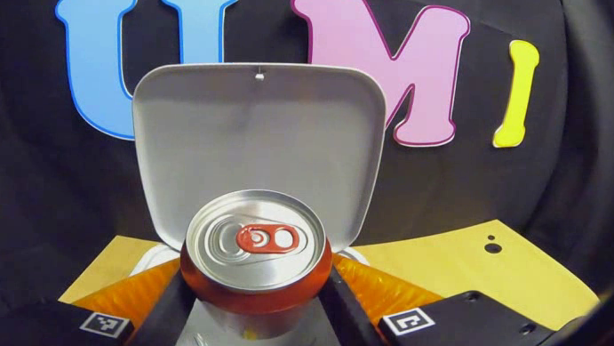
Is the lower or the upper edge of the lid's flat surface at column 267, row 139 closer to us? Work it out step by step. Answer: Normal (right, down, forward): [0.17, 0.47, -0.86]
Result: The upper edge
